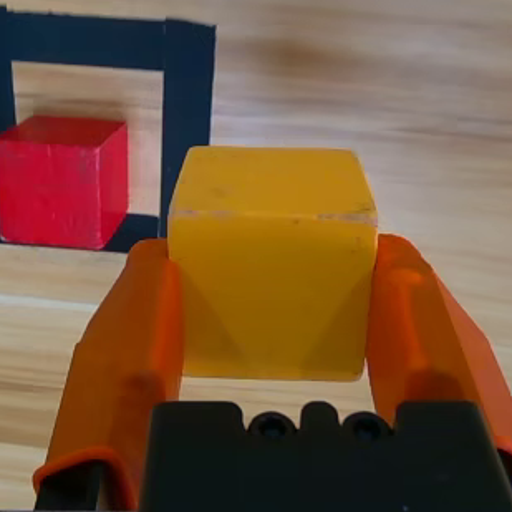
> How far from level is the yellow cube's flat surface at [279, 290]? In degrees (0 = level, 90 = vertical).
3°
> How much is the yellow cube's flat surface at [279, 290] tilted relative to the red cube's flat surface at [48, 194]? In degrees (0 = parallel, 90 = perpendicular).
5°
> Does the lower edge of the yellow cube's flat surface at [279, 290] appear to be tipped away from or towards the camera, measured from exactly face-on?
Away
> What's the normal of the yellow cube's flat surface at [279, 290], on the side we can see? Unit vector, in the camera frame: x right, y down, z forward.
[-0.01, 0.44, -0.90]
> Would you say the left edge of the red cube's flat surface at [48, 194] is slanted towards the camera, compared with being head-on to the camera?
Nope
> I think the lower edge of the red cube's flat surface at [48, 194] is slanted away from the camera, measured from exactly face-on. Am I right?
Yep
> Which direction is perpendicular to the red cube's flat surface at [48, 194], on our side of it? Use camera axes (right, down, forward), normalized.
[-0.10, 0.43, -0.89]
